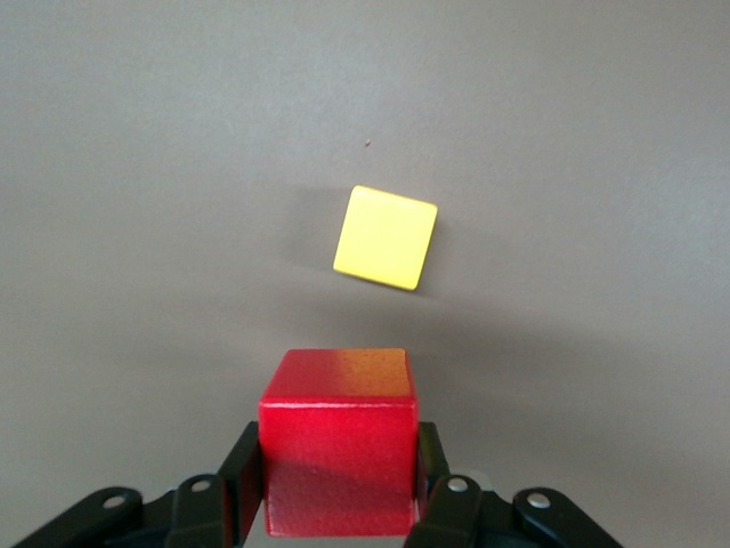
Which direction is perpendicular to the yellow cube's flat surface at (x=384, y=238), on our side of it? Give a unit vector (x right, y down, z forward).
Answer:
(0.00, 0.15, -0.99)
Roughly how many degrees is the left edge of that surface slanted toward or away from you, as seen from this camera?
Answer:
3° toward me
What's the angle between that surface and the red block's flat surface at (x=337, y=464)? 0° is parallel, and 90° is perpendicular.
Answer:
1°
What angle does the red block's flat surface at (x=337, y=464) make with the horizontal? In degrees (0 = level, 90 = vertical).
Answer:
0°
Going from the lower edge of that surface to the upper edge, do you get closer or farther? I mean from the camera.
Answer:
Closer
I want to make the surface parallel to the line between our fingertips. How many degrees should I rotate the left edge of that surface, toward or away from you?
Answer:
0°
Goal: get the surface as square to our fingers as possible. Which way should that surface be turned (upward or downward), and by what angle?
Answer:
Turn it 4° upward
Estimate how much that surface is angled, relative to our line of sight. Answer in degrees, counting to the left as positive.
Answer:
5
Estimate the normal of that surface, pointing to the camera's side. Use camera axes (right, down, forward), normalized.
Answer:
(-0.02, 0.14, -0.99)
